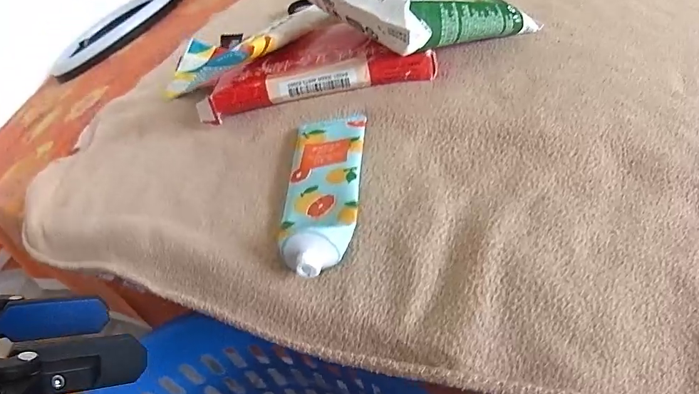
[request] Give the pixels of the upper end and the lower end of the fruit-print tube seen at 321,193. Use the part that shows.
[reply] 339,109 and 305,277
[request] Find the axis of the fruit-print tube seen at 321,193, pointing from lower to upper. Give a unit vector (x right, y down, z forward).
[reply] (0.08, -0.65, 0.76)
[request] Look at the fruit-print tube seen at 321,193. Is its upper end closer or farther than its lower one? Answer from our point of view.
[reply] farther
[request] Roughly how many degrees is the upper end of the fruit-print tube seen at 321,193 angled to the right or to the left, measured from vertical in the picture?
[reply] to the right by 12°
